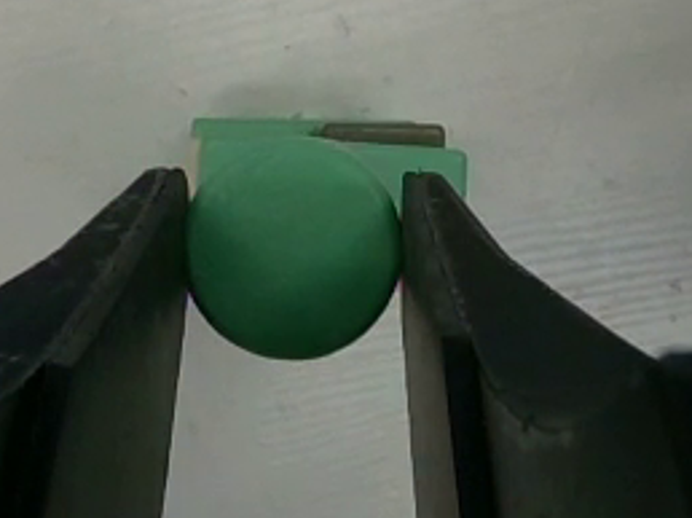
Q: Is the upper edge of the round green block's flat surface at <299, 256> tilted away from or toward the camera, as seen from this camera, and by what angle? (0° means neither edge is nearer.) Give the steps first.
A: Normal (right, down, forward): x=0.05, y=0.12, z=-0.99
Result: Toward the camera by 7°.
